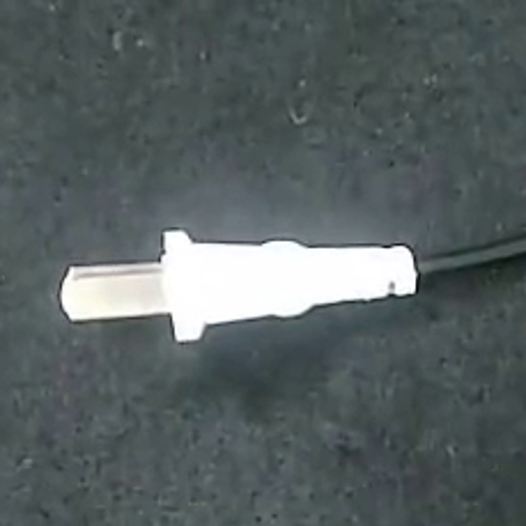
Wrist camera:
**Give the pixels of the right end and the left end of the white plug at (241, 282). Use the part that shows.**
(416, 269) and (59, 295)

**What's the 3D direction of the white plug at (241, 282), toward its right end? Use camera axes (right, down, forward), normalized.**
(1.00, -0.08, 0.04)

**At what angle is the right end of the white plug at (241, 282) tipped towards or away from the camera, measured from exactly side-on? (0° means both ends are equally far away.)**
1° away from the camera

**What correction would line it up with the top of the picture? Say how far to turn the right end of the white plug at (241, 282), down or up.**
Turn it 4° down

